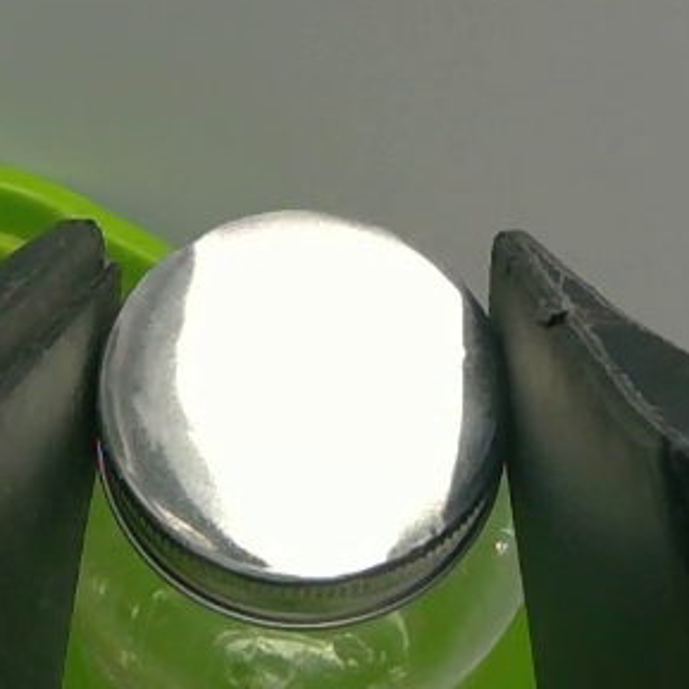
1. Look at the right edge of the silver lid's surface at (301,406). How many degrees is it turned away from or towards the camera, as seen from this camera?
Away from the camera by 2 deg
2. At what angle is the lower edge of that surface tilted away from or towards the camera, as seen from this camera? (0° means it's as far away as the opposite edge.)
Towards the camera by 27 deg
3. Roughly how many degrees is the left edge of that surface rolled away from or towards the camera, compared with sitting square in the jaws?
Towards the camera by 4 deg
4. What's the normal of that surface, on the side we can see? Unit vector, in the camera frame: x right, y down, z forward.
[0.07, -0.50, -0.86]
